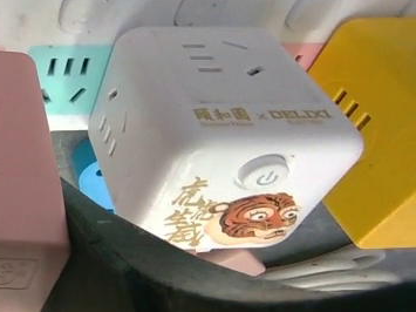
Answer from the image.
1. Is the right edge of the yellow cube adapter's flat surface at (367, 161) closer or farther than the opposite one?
closer
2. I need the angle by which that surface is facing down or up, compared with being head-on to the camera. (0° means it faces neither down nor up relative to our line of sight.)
down by 6°
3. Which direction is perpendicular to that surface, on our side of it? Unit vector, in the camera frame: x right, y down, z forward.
(-0.85, 0.06, -0.52)
